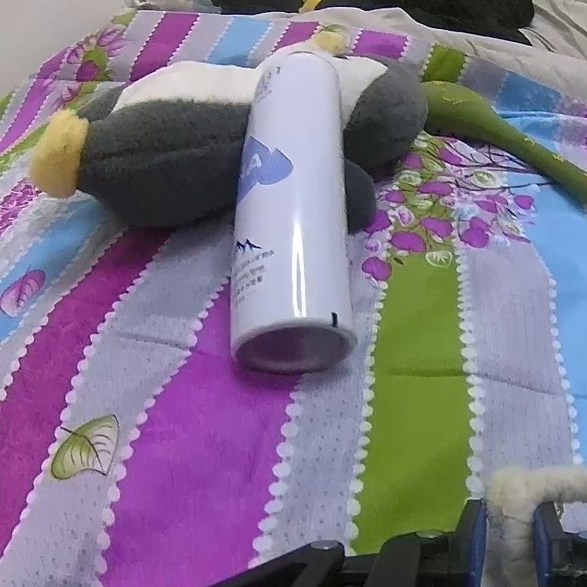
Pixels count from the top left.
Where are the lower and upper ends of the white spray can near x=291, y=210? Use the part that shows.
x=299, y=374 and x=302, y=49
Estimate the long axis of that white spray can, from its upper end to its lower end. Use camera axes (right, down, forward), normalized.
(0.06, 0.86, -0.51)
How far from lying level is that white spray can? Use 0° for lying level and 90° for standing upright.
23°.
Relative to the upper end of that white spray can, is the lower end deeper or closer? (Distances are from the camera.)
Closer.
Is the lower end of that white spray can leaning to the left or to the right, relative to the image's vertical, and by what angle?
Left by 1°.
